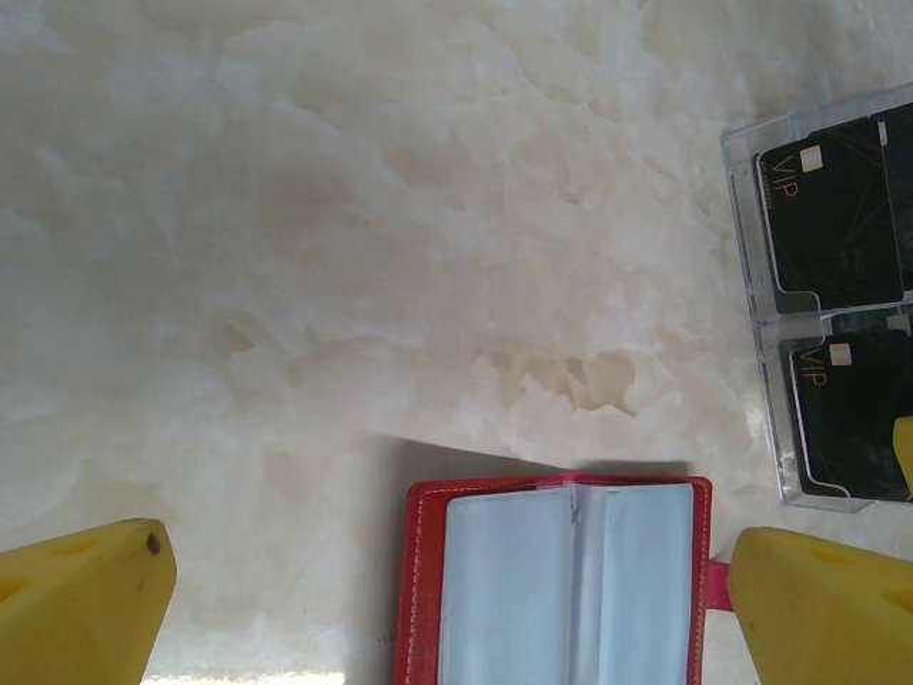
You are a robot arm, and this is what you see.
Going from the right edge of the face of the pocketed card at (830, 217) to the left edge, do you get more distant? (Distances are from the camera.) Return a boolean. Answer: true
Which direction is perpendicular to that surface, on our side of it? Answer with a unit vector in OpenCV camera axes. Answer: (-0.66, 0.12, -0.74)
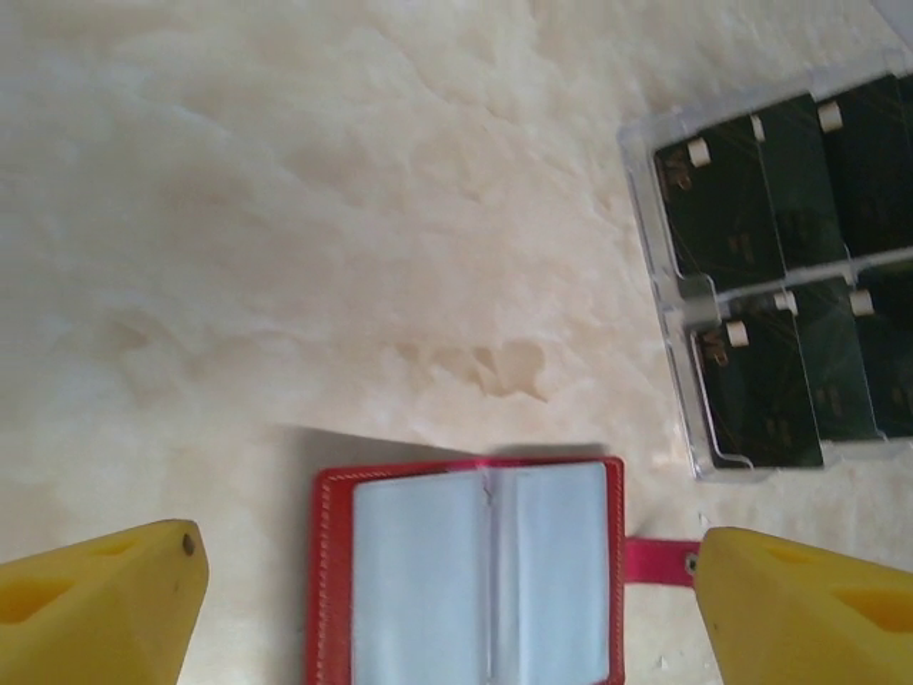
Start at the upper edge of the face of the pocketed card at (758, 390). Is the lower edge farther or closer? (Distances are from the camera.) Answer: farther
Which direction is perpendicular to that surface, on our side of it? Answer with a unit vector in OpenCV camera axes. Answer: (-0.57, 0.12, -0.81)
